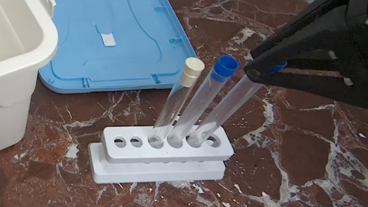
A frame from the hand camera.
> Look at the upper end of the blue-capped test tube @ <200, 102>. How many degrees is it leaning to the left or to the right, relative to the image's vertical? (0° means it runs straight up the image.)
36° to the right
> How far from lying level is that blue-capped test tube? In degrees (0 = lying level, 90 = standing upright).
88°
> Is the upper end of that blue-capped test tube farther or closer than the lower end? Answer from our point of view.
closer
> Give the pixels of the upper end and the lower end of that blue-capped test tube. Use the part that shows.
<233, 57> and <169, 144>
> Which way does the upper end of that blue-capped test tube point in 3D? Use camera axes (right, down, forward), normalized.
(0.38, -0.59, -0.72)
